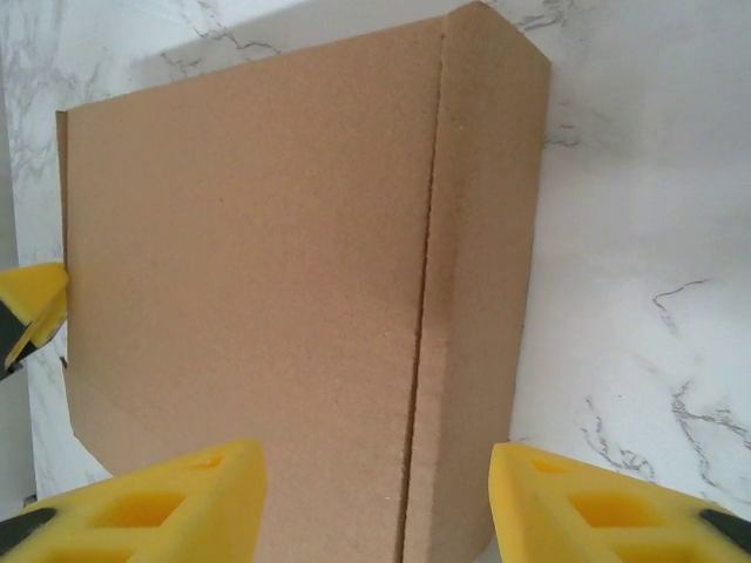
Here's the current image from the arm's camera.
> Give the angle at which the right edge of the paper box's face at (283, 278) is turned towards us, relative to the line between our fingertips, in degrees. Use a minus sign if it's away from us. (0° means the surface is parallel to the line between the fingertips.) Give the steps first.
Normal (right, down, forward): x=-0.64, y=0.08, z=-0.76
Line between the fingertips: x=1.00, y=0.00, z=-0.01
Result: 40
